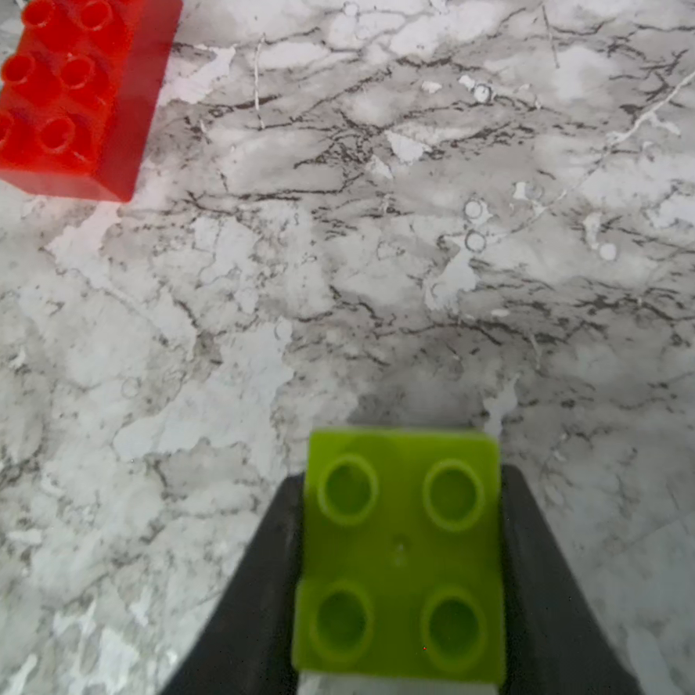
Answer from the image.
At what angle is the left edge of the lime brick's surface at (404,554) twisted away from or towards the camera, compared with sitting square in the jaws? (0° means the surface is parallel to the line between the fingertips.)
away by 4 degrees
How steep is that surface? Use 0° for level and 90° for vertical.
2 degrees
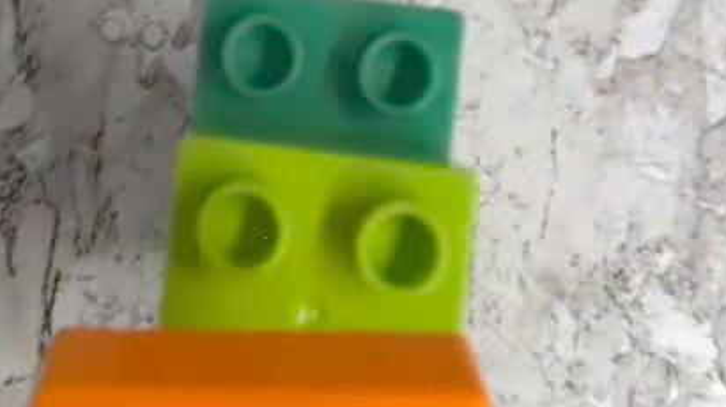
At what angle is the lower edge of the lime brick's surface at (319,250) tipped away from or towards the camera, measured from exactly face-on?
away by 7 degrees
